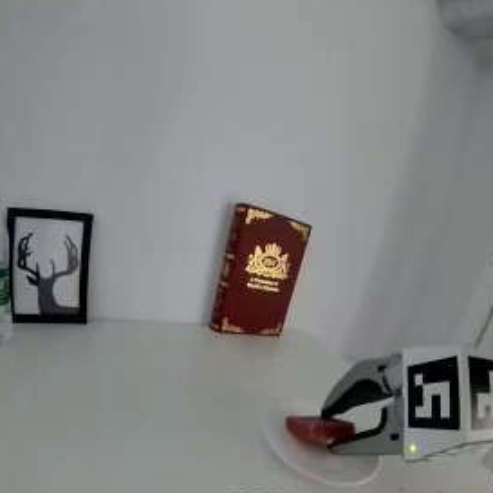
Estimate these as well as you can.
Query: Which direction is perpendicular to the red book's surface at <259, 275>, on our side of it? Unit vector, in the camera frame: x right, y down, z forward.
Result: [0.41, 0.10, -0.91]
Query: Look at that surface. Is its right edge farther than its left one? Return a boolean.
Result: true
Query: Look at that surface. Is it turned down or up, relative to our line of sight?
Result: down
